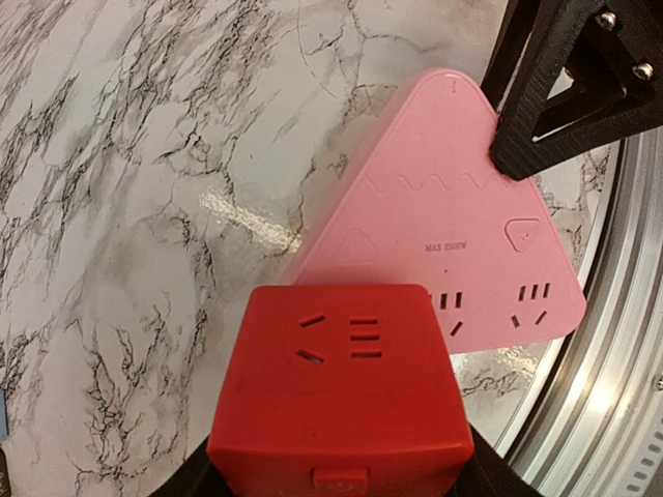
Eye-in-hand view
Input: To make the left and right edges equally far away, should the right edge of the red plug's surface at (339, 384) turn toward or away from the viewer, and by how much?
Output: 0 degrees.
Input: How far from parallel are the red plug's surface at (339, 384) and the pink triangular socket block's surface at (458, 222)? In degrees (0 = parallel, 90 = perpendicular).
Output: 80 degrees.
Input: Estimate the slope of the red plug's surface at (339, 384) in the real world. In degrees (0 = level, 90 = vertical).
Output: 52 degrees.
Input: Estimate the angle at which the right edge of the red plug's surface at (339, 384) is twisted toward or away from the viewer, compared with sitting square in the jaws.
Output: Away from the viewer by 1 degree.
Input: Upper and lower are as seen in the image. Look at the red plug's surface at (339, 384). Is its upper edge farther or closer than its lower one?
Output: Farther.
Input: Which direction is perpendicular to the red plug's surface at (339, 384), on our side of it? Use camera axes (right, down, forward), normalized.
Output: [-0.01, -0.87, -0.50]
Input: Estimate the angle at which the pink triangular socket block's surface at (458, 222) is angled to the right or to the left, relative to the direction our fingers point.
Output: To the left by 1 degree.
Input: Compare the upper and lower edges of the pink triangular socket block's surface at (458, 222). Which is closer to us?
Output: The upper edge.
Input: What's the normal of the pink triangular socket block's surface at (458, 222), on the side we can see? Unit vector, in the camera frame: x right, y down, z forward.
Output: [-0.04, 0.34, -0.94]
